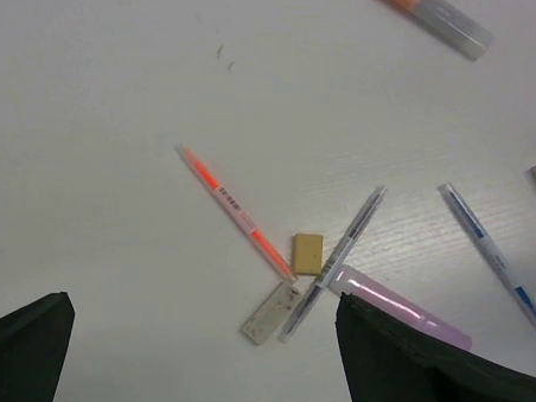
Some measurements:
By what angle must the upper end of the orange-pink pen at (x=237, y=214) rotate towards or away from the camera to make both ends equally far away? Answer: Turn it towards the camera by 10 deg
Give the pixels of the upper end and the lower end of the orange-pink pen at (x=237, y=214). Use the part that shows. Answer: (x=179, y=145) and (x=294, y=281)
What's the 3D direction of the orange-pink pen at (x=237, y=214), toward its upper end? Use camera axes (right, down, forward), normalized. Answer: [-0.65, -0.75, 0.15]
